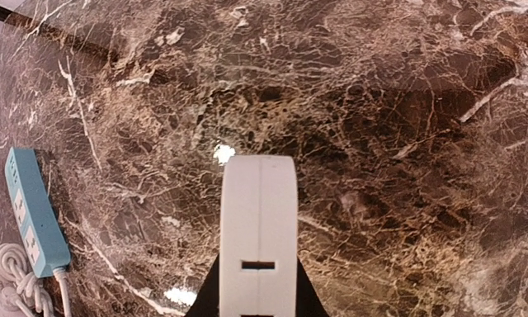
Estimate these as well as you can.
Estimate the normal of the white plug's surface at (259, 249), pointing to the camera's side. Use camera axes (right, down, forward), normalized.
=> x=-0.01, y=-0.21, z=-0.98
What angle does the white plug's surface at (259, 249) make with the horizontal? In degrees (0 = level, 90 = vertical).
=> 24°
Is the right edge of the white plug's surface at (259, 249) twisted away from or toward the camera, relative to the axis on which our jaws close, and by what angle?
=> 1° toward the camera
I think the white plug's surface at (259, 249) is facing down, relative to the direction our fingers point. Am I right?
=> No
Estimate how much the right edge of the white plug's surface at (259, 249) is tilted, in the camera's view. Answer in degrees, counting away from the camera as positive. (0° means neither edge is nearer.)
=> -1
